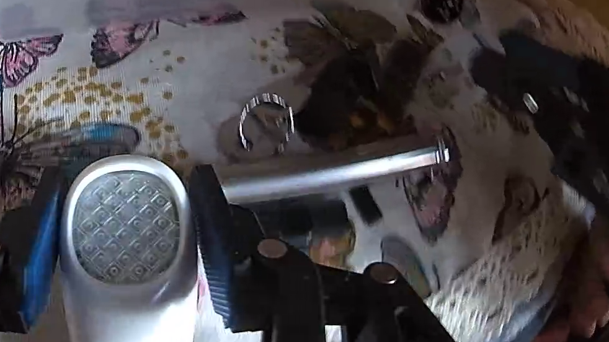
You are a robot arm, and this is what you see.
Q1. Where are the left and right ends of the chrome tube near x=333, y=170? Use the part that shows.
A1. x=215, y=189 and x=447, y=143

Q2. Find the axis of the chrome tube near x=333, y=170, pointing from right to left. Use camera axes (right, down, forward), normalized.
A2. [-0.95, 0.14, -0.29]

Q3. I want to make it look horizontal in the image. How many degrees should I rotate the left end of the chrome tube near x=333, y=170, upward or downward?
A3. Turn it 11 degrees upward

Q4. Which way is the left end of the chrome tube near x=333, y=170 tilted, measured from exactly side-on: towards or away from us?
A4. Towards us

